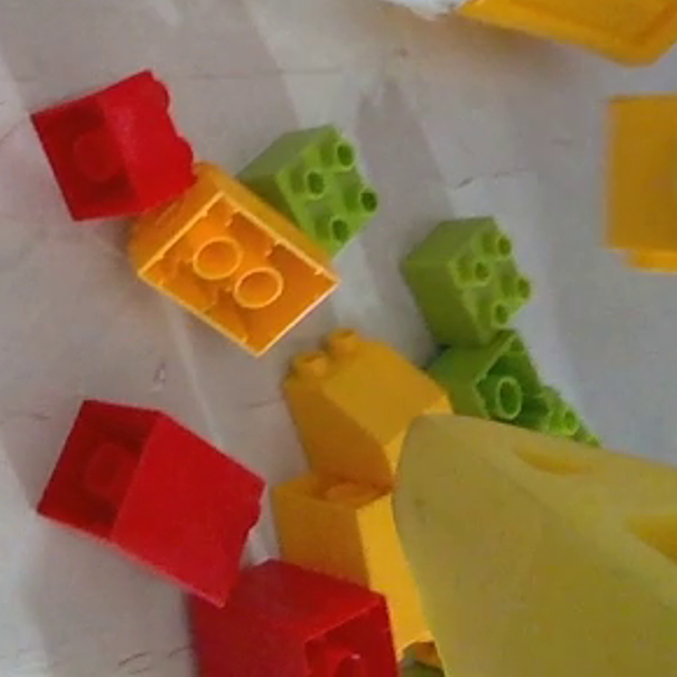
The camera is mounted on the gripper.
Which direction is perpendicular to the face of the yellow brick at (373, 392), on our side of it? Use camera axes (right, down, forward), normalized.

(0.25, -0.66, -0.71)

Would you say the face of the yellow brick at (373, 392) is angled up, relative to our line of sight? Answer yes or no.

Yes.

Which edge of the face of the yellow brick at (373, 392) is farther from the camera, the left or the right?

The right edge.

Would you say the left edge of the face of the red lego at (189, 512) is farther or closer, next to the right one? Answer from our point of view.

Closer.

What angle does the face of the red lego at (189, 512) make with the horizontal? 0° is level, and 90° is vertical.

1°.

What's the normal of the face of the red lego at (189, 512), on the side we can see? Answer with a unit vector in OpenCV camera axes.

(0.76, 0.00, -0.65)

